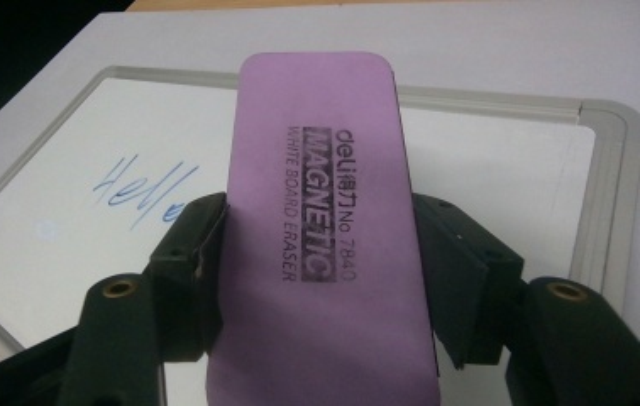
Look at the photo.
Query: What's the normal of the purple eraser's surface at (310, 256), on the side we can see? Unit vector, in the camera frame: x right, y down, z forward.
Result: [-0.02, -0.37, -0.93]
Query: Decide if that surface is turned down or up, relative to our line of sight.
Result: Up
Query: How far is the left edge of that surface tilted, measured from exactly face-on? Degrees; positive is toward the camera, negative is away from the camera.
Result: -3
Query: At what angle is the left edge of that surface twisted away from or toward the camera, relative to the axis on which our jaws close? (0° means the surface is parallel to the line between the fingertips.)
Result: Away by 7 degrees
